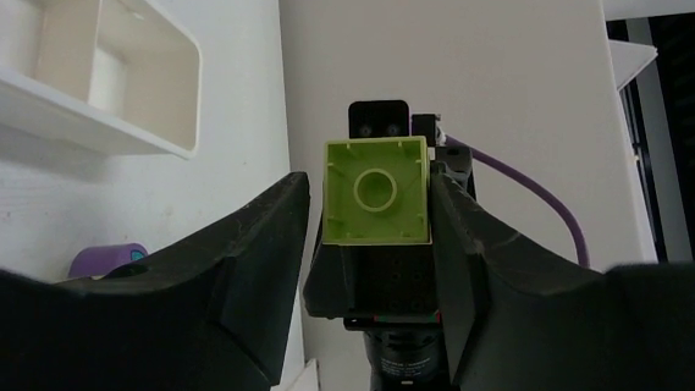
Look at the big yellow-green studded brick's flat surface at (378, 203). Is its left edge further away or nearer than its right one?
Further away
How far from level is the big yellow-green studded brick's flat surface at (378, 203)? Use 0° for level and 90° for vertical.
88°
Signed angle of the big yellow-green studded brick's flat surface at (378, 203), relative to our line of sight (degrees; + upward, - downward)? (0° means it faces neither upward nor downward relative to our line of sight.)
1
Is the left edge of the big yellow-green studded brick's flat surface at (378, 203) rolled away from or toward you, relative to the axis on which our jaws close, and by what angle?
8° away
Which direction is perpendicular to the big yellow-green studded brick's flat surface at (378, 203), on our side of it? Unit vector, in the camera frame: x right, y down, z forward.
x=-0.23, y=-0.03, z=-0.97
